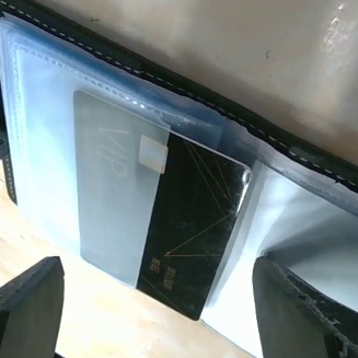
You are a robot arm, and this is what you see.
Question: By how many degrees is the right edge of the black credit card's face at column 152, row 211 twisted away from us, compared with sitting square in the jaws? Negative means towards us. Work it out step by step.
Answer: Normal (right, down, forward): x=-0.48, y=0.59, z=-0.65
Line between the fingertips: x=1.00, y=0.01, z=0.03
Result: -30

